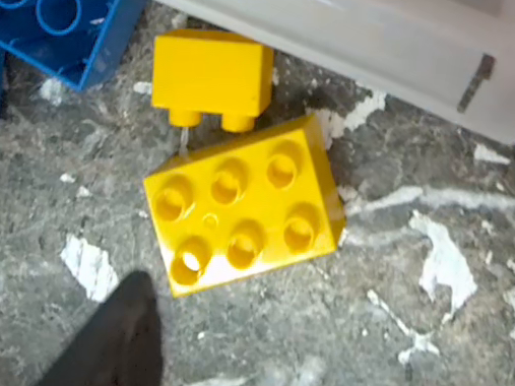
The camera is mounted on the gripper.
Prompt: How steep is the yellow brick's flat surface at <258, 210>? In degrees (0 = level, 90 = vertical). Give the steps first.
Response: Normal (right, down, forward): x=-0.26, y=0.29, z=-0.92
Up: x=-0.25, y=0.31, z=-0.92
Result: 1 degree

